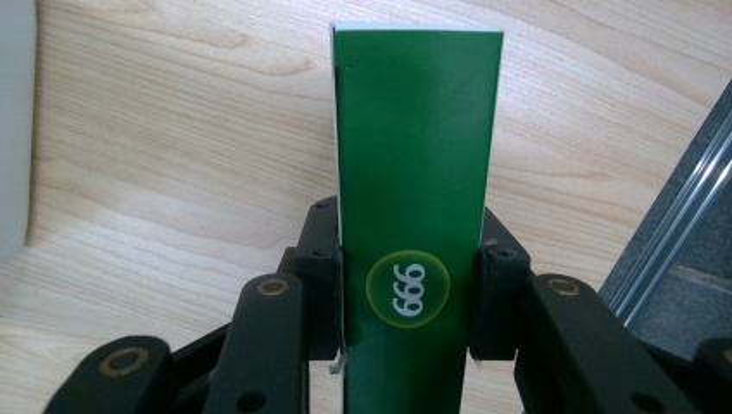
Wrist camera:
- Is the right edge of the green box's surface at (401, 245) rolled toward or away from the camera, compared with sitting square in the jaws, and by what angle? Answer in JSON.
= {"direction": "none", "degrees": 0}
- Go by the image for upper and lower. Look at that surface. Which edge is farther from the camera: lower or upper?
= lower
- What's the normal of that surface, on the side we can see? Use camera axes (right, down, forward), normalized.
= [0.01, 0.30, -0.95]
